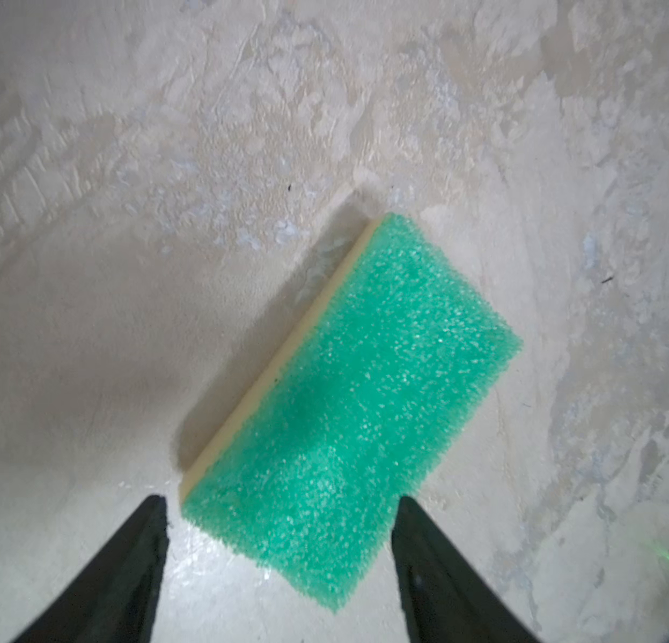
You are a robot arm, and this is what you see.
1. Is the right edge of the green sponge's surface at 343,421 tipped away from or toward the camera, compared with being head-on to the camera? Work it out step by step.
Normal (right, down, forward): x=0.36, y=0.08, z=-0.93
Result: away from the camera
